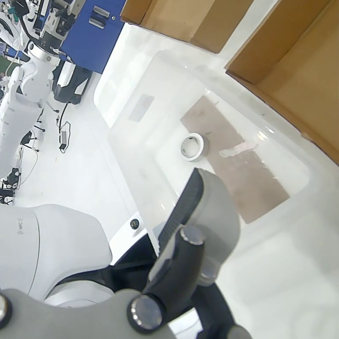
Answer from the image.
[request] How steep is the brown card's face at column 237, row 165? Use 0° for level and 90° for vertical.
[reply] 2 deg.
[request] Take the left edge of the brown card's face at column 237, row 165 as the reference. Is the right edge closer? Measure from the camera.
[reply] Yes.
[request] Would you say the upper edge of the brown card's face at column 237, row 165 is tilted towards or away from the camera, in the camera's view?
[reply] Away from the camera.
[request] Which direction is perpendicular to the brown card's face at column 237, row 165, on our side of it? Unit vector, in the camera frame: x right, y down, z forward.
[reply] [-0.66, -0.16, -0.73]
